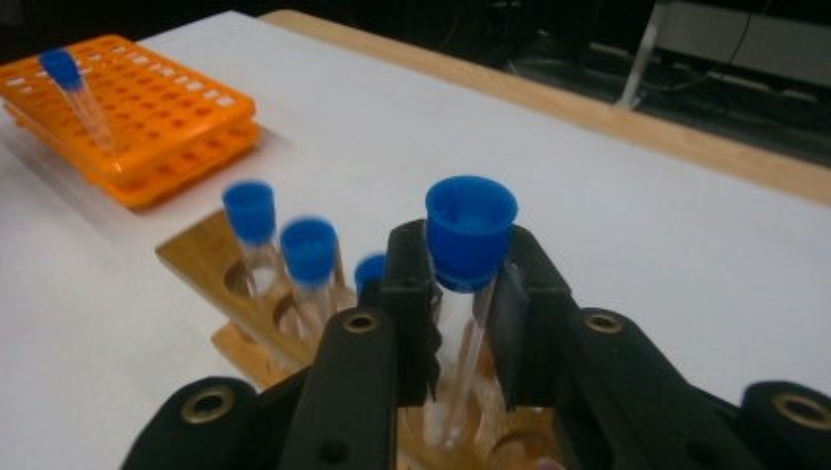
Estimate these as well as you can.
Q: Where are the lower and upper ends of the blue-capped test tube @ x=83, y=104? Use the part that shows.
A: x=112, y=153 and x=50, y=50
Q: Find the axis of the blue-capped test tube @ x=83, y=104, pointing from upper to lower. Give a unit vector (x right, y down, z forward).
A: [-0.14, 0.58, 0.80]
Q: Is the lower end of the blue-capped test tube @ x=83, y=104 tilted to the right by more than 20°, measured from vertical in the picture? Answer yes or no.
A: Yes
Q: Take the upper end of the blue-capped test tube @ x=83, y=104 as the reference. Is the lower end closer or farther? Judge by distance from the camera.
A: Farther
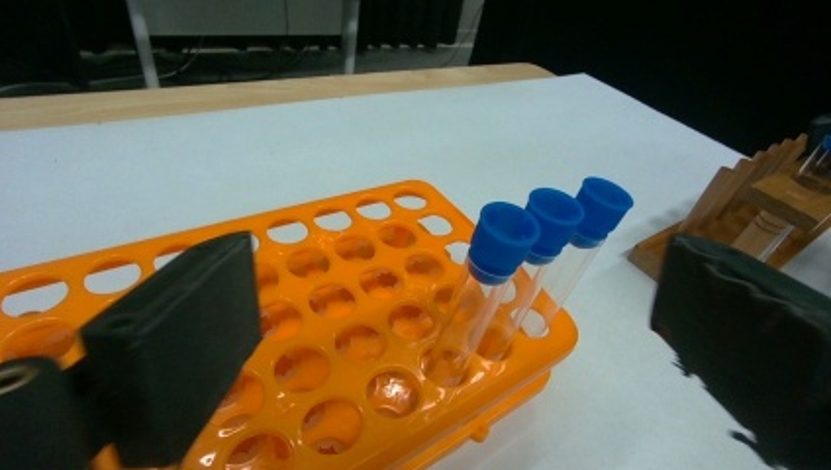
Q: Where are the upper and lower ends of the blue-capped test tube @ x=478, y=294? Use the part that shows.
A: x=516, y=206 and x=438, y=385
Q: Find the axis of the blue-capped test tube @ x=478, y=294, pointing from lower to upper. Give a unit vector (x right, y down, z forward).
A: [0.18, -0.73, -0.66]
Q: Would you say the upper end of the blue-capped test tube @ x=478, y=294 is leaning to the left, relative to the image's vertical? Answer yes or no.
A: No
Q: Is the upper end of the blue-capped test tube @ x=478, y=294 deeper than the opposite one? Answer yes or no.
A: No
